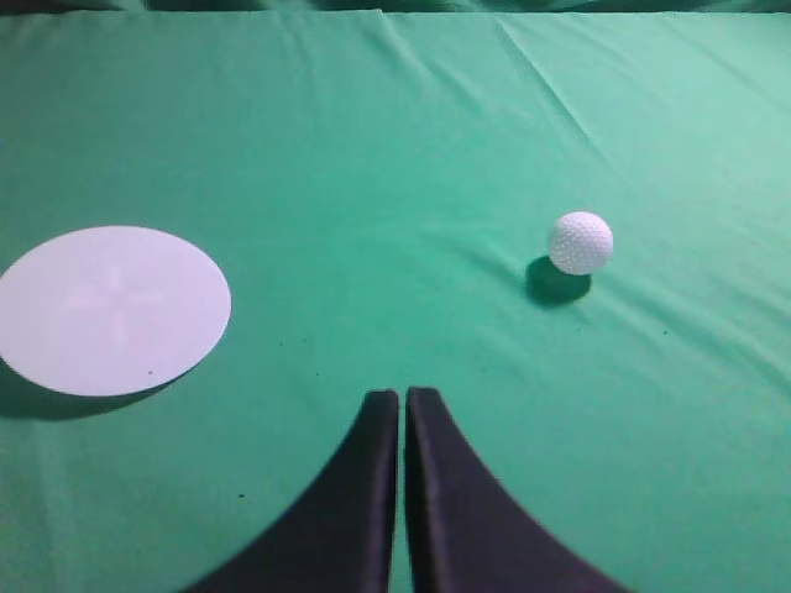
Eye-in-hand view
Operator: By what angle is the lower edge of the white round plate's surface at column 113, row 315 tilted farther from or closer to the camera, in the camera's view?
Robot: 40 degrees closer to the camera
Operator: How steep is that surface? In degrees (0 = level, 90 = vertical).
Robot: 6 degrees
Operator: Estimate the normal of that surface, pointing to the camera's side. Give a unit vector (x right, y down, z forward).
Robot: [0.20, -0.66, -0.72]
